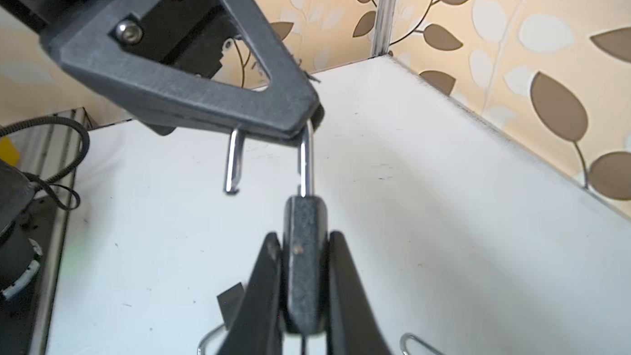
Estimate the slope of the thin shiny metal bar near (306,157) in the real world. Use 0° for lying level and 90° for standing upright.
43°
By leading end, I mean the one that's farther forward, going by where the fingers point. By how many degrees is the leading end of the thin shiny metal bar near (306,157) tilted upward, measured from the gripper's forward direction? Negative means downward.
47
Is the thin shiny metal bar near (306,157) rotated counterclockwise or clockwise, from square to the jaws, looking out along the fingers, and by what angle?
2° CW
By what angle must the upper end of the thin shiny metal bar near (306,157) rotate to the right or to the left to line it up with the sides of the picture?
turn it 1° left
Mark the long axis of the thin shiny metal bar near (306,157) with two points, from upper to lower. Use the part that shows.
(307,119) and (306,196)
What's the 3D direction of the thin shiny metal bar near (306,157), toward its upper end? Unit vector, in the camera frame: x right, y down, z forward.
x=0.02, y=-1.00, z=-0.02
